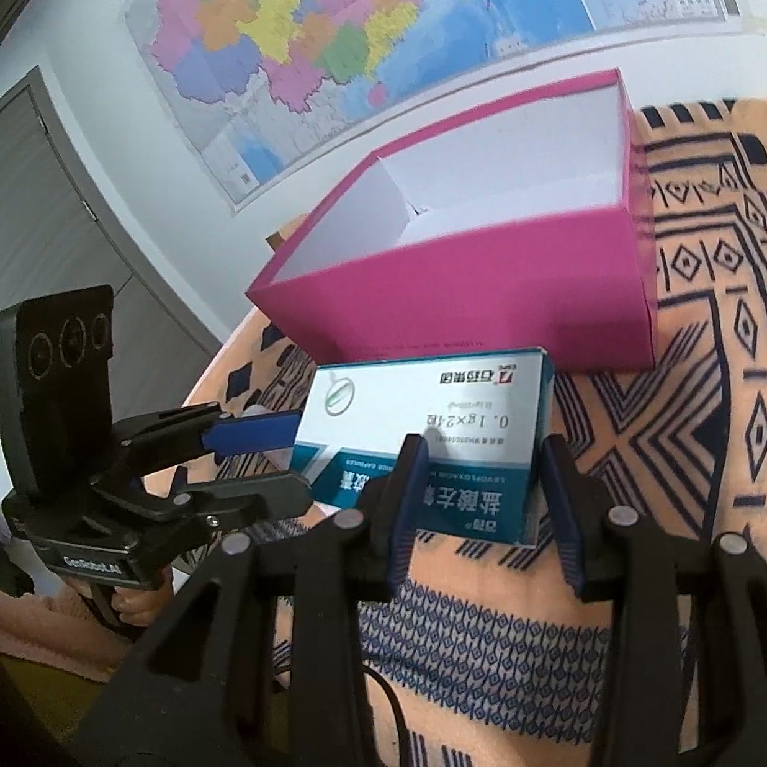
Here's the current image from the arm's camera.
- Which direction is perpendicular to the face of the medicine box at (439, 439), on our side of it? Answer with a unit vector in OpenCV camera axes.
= (-0.61, -0.38, -0.69)
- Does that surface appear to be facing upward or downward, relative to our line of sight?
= Upward.
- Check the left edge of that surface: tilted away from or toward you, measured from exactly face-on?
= Away from me.
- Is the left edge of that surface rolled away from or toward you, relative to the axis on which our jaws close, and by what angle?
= 25° away from me.
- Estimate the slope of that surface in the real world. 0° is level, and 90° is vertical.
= 14°.
